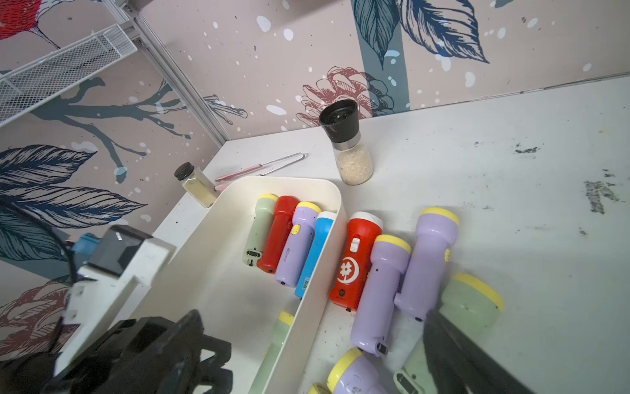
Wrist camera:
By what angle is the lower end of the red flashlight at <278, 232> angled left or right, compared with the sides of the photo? 15° left
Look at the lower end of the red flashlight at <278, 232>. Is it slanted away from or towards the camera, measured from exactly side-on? towards
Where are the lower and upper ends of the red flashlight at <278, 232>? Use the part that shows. <267, 272> and <289, 195>
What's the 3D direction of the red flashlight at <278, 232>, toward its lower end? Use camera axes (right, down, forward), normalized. [-0.18, 0.82, -0.54]
